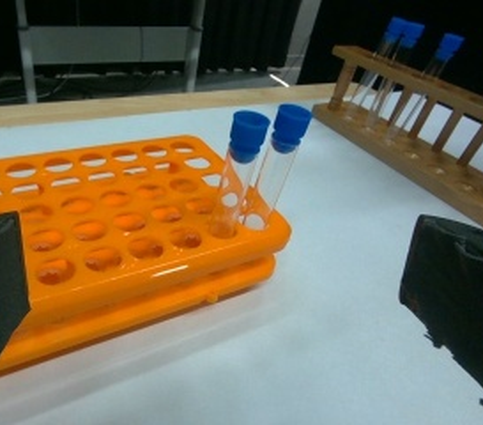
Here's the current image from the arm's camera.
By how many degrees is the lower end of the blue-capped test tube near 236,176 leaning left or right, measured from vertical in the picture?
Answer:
left by 15°
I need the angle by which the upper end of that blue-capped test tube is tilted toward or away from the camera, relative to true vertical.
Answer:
toward the camera by 7°
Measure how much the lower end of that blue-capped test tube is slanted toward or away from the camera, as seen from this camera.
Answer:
away from the camera by 38°
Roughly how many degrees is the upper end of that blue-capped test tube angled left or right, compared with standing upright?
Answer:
right by 1°
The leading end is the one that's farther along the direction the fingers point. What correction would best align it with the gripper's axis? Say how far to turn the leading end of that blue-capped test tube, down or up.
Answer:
turn it up by 64°
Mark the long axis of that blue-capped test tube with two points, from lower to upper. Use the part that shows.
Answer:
219,237 and 253,111
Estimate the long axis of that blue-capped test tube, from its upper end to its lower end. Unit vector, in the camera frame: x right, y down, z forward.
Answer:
(-0.21, 0.71, 0.67)
